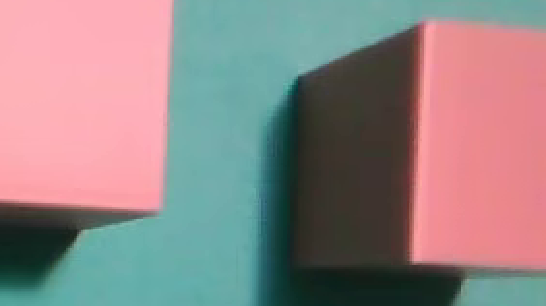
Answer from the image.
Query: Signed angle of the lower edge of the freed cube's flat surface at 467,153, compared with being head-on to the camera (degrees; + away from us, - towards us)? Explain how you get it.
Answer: Normal (right, down, forward): (0.46, -0.08, -0.89)
Result: -5
